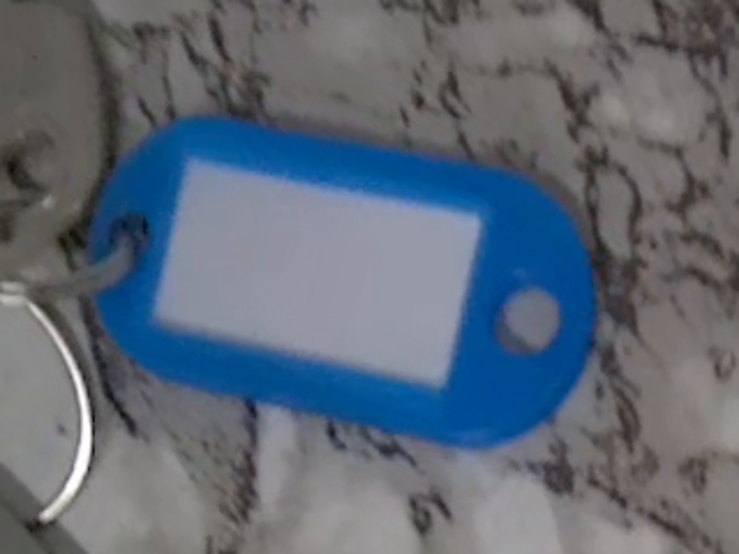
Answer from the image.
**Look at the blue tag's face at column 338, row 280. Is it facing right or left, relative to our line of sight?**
left

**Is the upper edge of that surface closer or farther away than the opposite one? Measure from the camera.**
farther away

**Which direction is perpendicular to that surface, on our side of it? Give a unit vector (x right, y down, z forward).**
(-0.40, -0.42, -0.81)

